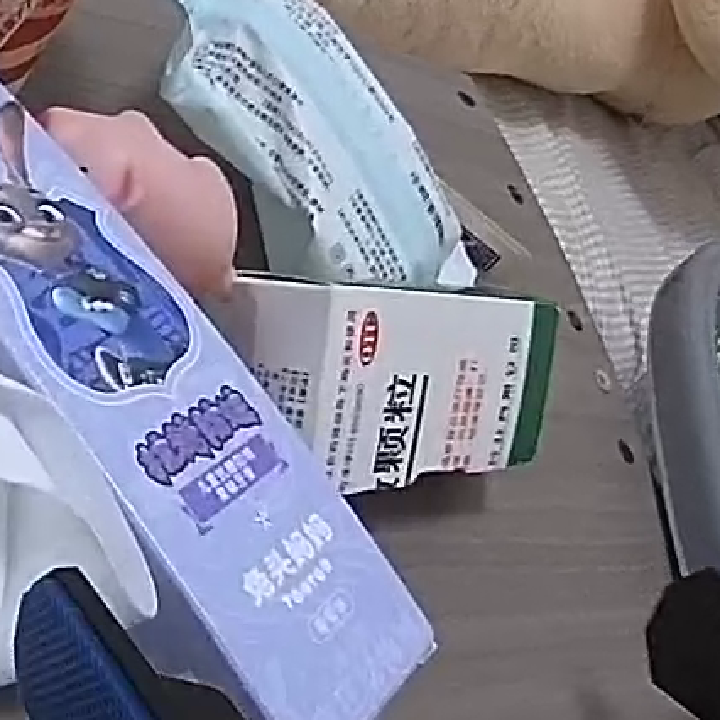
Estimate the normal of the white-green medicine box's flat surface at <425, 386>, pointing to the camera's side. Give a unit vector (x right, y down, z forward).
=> x=0.71, y=0.16, z=-0.68
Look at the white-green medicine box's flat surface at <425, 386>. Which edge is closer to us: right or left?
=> Left
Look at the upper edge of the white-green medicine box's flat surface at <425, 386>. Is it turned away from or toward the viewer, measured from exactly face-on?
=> Toward
